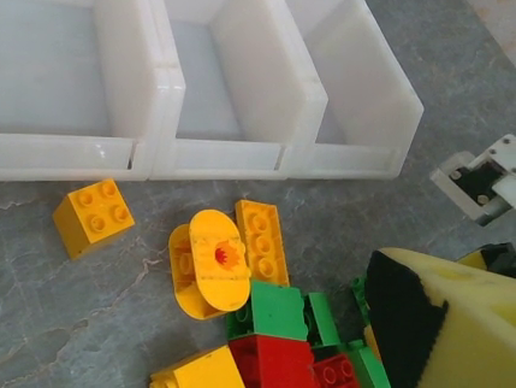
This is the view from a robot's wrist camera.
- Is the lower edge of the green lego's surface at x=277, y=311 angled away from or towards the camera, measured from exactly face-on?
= towards
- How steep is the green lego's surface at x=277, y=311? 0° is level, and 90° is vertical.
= 1°
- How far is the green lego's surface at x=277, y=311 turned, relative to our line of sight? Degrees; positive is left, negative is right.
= -37
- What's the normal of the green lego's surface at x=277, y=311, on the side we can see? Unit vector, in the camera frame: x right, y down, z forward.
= [0.56, -0.39, -0.73]
